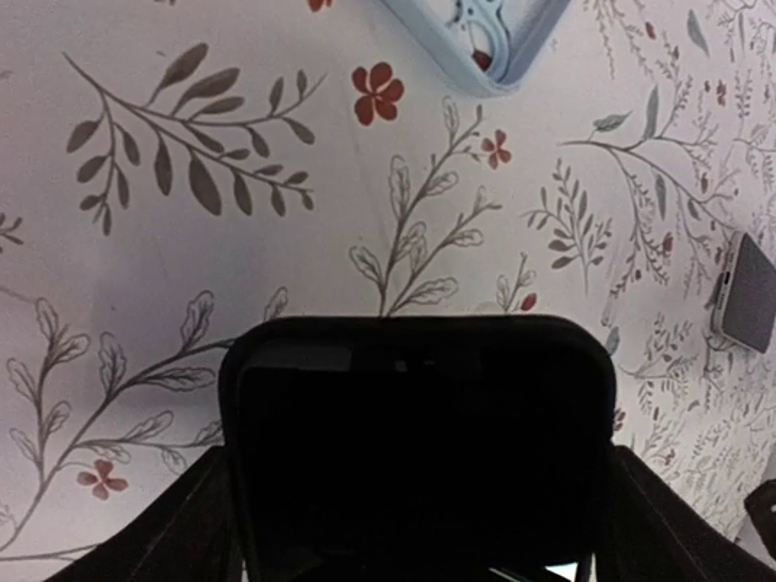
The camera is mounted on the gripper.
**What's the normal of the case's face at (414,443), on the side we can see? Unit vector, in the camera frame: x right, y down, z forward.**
[0.01, 0.24, -0.97]

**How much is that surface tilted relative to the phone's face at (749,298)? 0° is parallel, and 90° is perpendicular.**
29 deg

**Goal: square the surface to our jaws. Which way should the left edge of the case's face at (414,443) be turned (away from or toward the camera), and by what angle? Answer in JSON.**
{"turn": "away", "degrees": 4}

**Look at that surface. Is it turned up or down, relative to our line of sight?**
down

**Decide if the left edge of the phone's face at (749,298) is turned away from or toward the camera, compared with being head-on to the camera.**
toward

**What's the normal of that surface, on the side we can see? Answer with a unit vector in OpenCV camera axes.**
[0.49, 0.21, -0.85]

